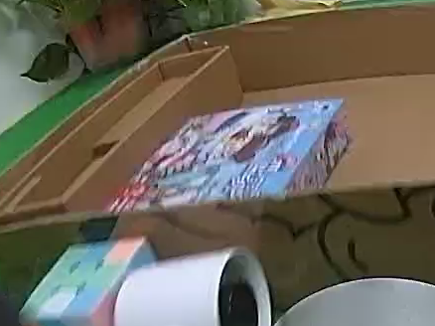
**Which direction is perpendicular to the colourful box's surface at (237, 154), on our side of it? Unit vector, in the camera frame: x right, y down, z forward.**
x=-0.32, y=-0.87, z=-0.38

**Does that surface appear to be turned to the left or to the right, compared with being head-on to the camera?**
to the left

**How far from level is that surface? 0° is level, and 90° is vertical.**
1 deg

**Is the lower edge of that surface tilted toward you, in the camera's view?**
yes

